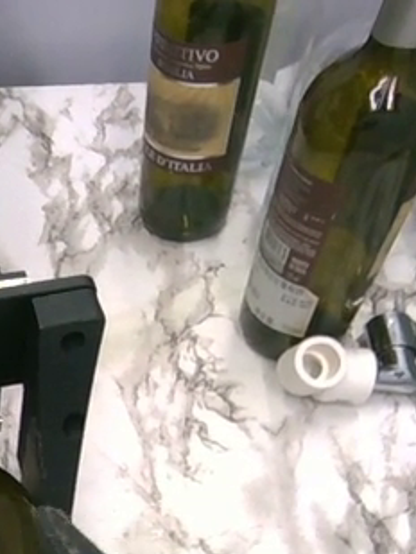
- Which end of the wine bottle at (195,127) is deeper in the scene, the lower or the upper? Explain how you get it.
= Ends: lower (179,240); upper (214,0)
Axis, upper to lower (right, down, forward): x=-0.12, y=0.69, z=0.72
Result: the lower end
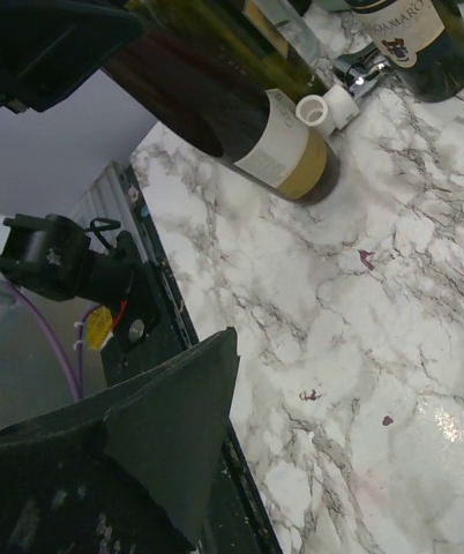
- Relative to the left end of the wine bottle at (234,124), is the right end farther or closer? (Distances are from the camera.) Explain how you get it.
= Ends: right (331,190); left (117,43)
Axis, left to right (right, down, forward): x=0.78, y=0.30, z=0.55
Result: farther
